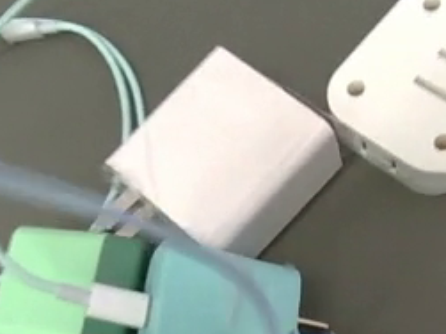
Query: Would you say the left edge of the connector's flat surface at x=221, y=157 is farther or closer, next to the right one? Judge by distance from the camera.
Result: Farther.
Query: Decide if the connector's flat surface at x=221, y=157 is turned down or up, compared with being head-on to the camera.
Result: Up.
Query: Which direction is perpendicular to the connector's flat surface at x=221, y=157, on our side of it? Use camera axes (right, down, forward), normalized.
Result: (-0.25, -0.49, -0.84)
